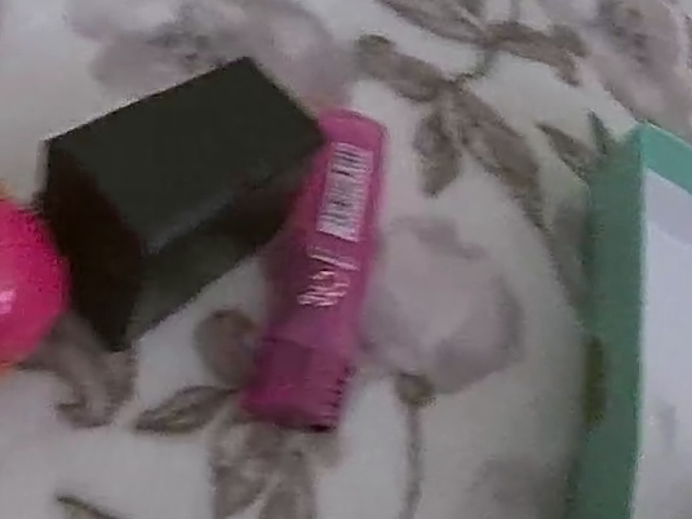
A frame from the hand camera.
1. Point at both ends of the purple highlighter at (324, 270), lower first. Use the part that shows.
(280, 426) and (357, 113)
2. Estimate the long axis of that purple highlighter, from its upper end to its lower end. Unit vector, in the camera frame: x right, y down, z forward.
[-0.20, 0.82, -0.54]
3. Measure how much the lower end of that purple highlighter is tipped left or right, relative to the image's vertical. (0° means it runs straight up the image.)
left by 14 degrees
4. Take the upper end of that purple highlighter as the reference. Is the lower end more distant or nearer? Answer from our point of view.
nearer
